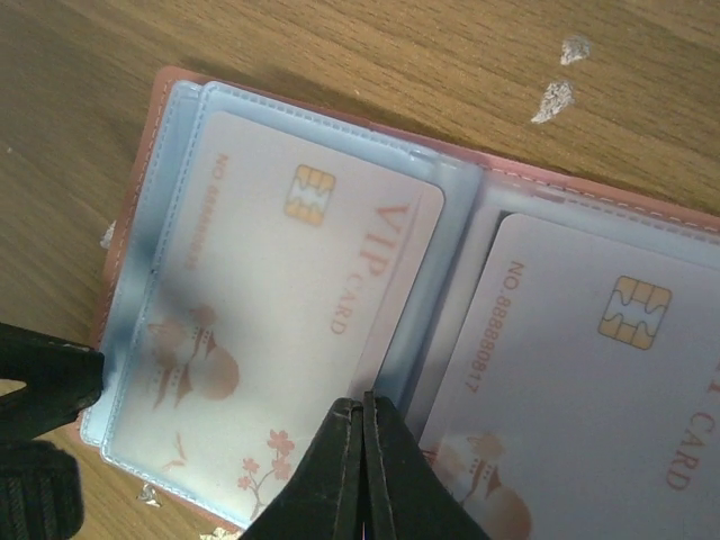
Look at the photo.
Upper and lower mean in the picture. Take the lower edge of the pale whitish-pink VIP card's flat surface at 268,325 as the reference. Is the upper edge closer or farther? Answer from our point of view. Closer
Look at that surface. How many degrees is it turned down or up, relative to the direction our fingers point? 22 degrees up
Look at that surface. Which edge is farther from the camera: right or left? Left
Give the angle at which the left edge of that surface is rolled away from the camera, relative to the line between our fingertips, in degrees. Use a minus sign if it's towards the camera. 11
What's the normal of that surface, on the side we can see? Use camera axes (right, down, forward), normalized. (-0.20, 0.07, -0.98)
